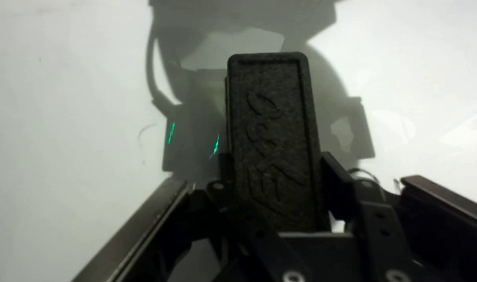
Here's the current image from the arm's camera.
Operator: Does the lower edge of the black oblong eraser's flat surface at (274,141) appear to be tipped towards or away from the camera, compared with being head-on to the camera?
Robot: Towards the camera
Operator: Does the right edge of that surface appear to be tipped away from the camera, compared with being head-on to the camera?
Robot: Yes
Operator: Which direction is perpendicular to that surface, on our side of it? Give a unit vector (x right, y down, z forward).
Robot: [0.11, -0.33, -0.94]
